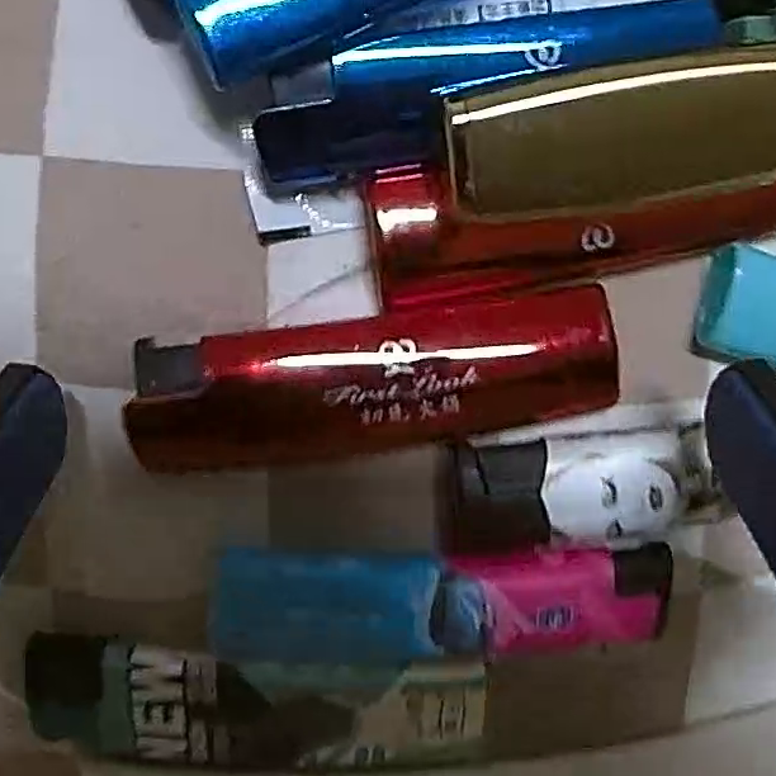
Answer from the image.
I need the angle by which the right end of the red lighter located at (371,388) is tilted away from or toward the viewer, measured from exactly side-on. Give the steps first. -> Ends: right (615,338); left (124,422)
Axis, left to right (right, down, forward): (0.98, -0.18, 0.08)
Result: 4 degrees away
